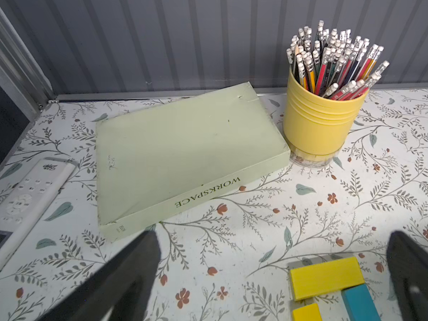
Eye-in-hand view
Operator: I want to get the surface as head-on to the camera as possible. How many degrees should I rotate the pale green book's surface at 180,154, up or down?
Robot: turn it down by 35°
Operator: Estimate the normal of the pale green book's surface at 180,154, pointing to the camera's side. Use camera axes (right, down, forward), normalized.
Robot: x=-0.08, y=-0.54, z=-0.84
